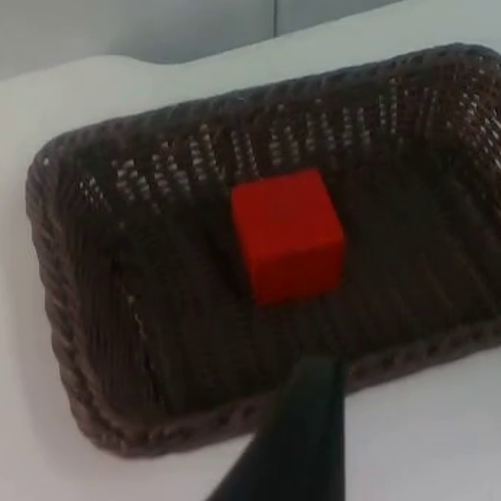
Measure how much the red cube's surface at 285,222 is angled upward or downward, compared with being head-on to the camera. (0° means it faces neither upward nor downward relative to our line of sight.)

33 degrees upward

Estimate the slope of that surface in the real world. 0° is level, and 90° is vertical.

1 degree

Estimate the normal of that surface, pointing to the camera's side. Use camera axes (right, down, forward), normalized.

x=-0.04, y=-0.52, z=-0.85

